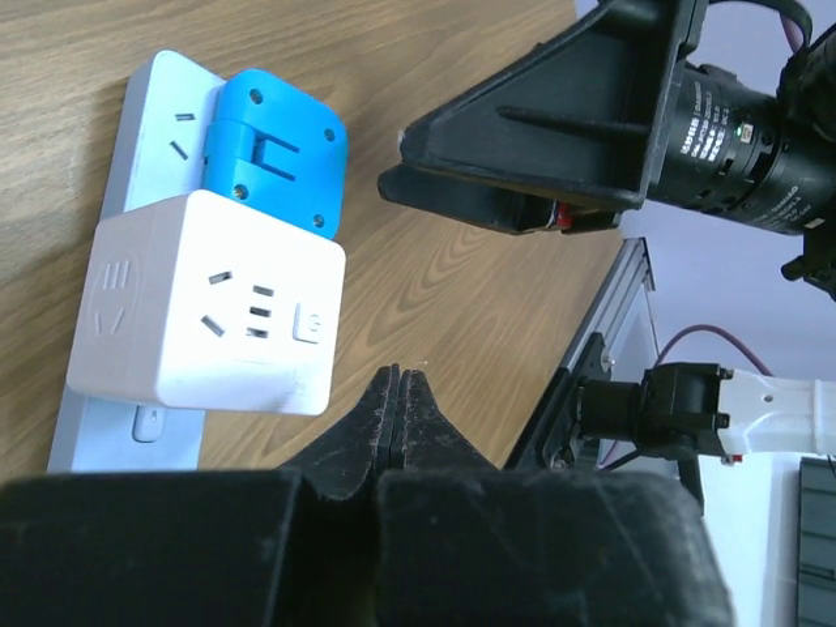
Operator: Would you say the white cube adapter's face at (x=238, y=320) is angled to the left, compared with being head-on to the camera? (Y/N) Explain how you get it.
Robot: Normal (right, down, forward): x=0.78, y=-0.02, z=-0.62
Result: N
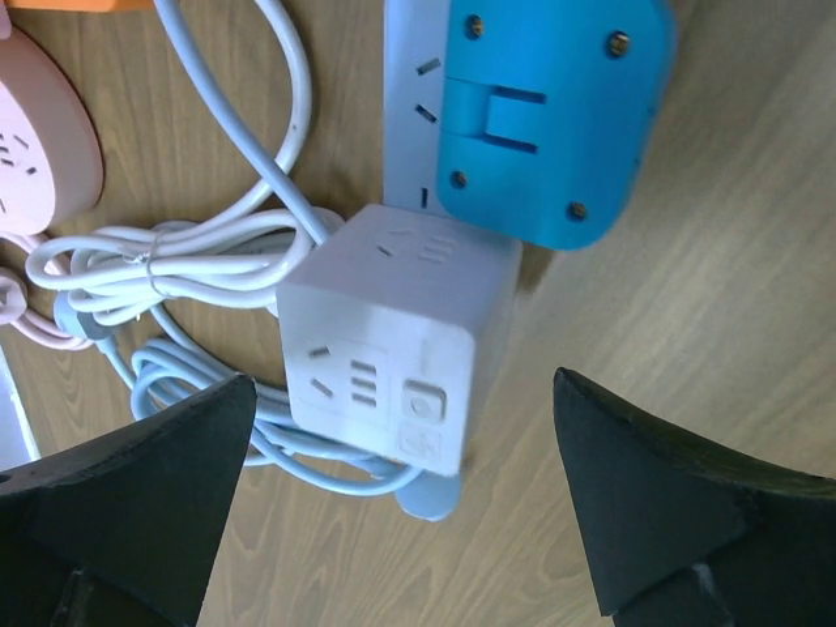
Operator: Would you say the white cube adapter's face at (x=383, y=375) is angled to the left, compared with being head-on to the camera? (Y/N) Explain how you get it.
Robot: Normal (right, down, forward): x=-0.34, y=0.50, z=-0.80
Result: Y
